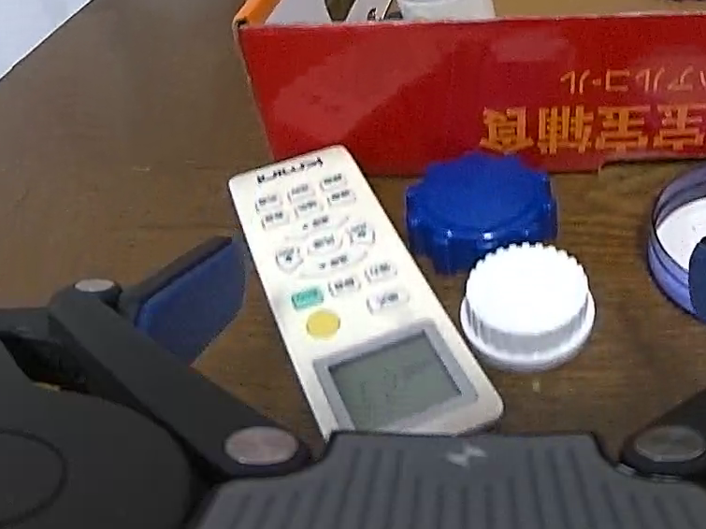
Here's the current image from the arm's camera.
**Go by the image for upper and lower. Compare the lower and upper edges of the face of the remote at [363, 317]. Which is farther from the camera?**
Upper

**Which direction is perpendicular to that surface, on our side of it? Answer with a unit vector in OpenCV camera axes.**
x=-0.13, y=-0.63, z=-0.76

